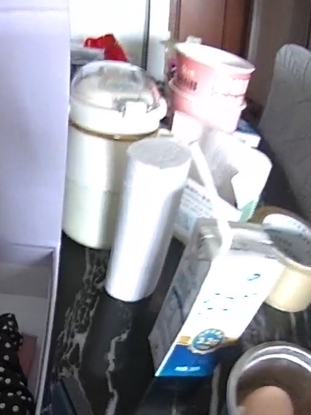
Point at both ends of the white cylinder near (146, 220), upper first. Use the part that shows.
(159, 137) and (128, 302)
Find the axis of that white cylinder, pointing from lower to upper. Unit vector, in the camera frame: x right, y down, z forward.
[0.18, -0.83, -0.53]
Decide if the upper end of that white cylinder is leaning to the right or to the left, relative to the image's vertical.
Right.
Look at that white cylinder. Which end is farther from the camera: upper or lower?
Lower.
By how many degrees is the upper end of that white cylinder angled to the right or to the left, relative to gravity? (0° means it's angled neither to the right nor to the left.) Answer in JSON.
{"direction": "left", "degrees": 4}
